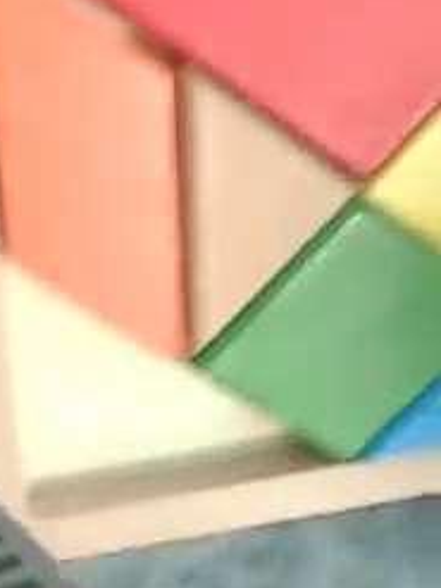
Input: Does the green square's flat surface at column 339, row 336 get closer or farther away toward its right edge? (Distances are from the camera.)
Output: Farther away
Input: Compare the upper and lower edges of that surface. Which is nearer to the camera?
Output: Upper
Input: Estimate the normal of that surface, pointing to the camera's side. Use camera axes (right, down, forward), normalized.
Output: (0.39, 0.44, -0.81)
